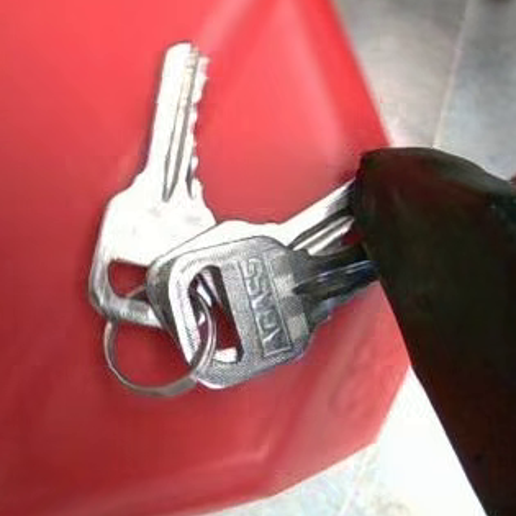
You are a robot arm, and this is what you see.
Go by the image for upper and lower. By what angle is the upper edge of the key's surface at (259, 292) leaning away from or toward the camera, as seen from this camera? 0°
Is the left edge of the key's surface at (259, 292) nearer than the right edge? yes
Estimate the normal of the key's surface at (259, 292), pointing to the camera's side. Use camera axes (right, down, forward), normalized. x=0.23, y=-0.05, z=-0.97
